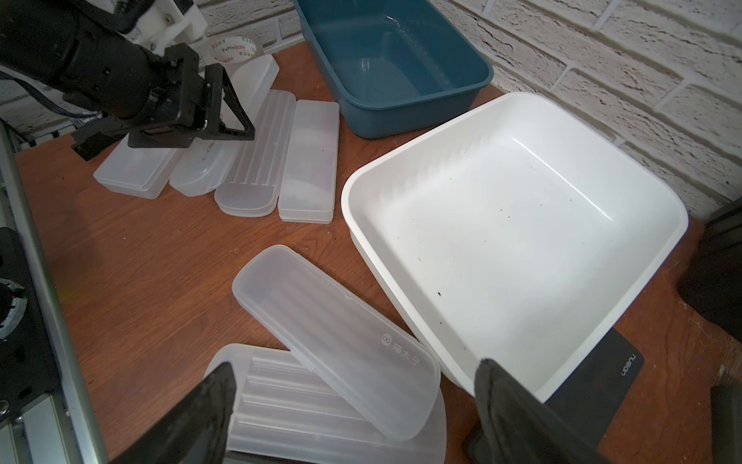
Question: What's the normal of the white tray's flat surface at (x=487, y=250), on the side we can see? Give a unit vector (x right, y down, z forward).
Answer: [0.09, -0.43, -0.90]

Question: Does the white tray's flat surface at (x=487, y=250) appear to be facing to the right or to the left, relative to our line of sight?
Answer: to the right

